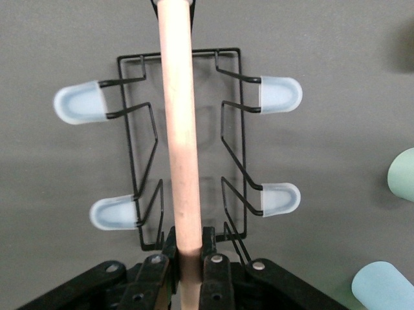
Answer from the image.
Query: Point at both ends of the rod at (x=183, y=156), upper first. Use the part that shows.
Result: (x=173, y=0) and (x=193, y=309)
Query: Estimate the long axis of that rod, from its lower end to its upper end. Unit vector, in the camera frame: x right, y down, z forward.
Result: (-0.04, -0.97, -0.22)
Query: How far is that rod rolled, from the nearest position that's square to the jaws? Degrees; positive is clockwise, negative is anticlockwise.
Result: -1
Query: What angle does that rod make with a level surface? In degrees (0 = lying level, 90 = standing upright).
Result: 1 deg
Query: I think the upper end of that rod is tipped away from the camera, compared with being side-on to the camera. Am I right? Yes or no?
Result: no
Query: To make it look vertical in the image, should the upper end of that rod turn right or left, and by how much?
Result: turn it right by 4 deg
